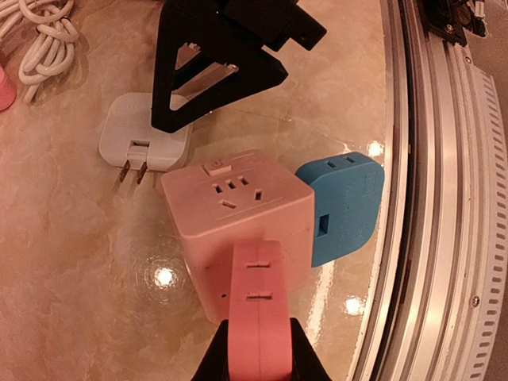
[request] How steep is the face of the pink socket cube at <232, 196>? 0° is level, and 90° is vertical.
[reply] 43 deg
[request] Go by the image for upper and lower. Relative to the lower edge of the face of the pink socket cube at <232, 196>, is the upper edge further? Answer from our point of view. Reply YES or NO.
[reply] YES
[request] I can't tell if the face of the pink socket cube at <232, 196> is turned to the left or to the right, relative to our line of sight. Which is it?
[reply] Left
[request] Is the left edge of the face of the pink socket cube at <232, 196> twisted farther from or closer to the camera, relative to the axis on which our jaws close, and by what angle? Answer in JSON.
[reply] {"direction": "farther", "degrees": 3}
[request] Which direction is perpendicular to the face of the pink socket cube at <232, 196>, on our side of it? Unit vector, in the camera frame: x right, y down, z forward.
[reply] [-0.07, -0.83, -0.56]
